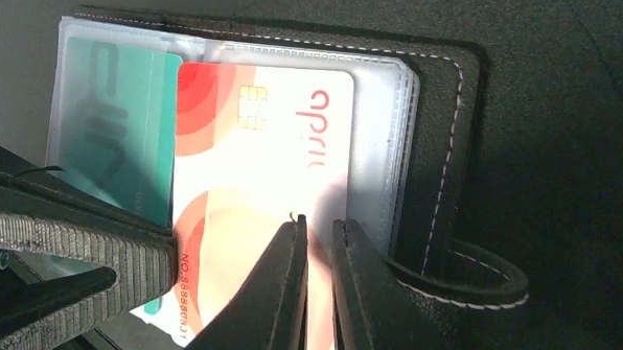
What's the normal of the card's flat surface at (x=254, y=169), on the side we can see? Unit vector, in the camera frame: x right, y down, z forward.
(-0.49, 0.19, -0.85)

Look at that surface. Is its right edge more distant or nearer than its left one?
Nearer.

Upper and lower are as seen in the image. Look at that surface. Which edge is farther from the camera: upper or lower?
Lower.

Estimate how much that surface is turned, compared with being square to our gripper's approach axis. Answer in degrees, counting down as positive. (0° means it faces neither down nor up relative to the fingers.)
-24

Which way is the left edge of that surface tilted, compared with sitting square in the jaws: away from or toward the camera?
Away.

